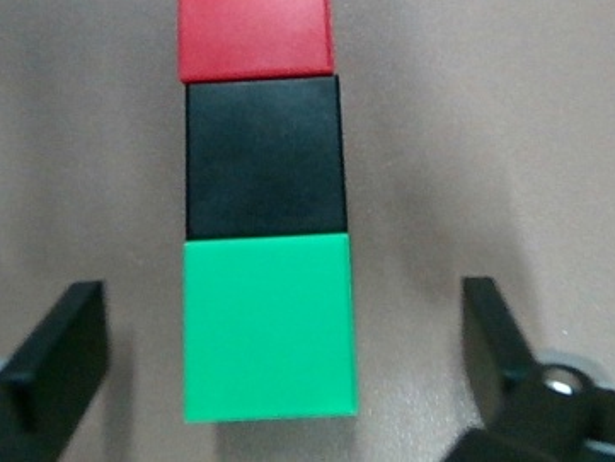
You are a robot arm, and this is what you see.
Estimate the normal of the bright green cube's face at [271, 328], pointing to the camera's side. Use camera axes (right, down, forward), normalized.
[-0.06, -0.03, -1.00]
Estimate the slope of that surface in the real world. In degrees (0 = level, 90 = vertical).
2 degrees.
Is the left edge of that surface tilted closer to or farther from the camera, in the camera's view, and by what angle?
Farther by 6 degrees.
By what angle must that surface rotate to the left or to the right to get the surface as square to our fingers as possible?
Turn it right by 2 degrees.
